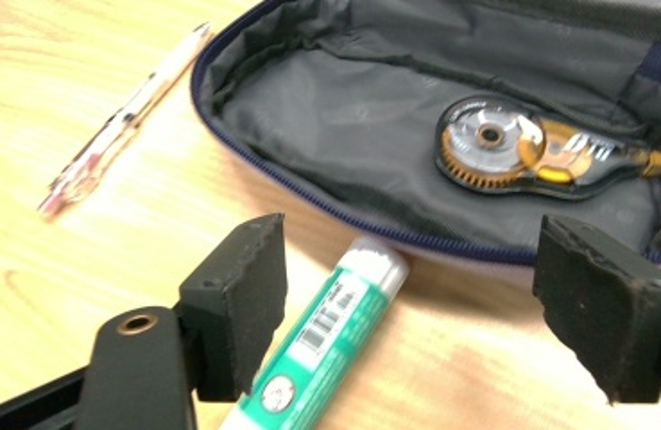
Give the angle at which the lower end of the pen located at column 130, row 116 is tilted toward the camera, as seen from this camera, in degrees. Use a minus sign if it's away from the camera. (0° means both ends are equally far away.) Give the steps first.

Ends: lower column 45, row 218; upper column 208, row 24
Axis, upper to lower (right, down, forward): (-0.38, 0.84, -0.40)
Result: 23

